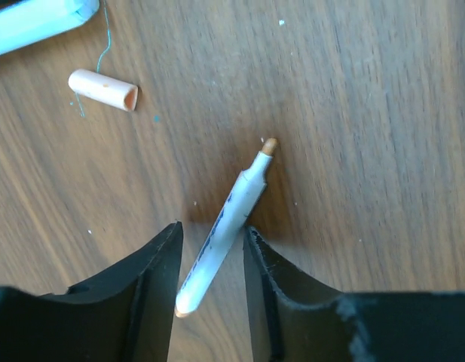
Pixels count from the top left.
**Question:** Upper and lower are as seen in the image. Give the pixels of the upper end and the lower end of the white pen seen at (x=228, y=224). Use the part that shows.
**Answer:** (x=274, y=138) and (x=178, y=317)

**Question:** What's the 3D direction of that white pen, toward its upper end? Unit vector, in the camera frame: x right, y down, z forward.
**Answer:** (0.44, -0.86, -0.27)

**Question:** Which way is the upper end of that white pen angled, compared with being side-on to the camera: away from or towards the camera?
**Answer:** towards

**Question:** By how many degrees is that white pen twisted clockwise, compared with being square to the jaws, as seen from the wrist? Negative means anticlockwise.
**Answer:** 29

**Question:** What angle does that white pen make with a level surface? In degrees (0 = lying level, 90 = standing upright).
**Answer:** 5°

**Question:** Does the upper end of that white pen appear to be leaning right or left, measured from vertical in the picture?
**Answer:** right

